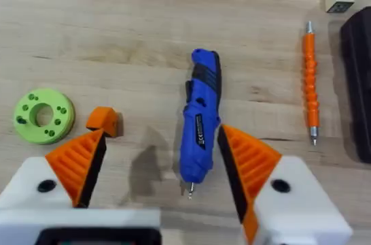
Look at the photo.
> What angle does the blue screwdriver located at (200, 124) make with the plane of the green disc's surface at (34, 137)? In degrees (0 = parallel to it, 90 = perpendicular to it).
2 degrees.
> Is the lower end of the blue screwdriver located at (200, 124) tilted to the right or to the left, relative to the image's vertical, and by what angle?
To the left by 7 degrees.
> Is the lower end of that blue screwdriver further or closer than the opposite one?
Closer.
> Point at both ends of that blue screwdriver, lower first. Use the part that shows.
(190, 199) and (210, 49)
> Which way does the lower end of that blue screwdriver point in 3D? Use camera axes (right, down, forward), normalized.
(-0.14, 0.96, -0.26)
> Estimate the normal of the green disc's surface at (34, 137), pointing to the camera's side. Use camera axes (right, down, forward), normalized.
(0.09, -0.20, -0.98)
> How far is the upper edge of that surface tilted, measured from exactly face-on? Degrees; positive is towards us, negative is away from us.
-10
